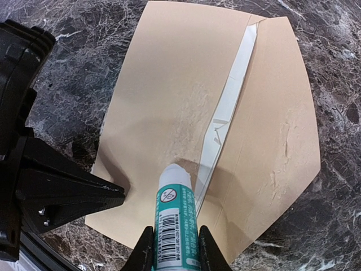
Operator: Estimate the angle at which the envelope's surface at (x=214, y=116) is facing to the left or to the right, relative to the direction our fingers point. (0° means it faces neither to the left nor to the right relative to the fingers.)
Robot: 11° left
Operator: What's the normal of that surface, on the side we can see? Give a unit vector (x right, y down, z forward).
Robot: x=-0.15, y=-0.06, z=-0.99
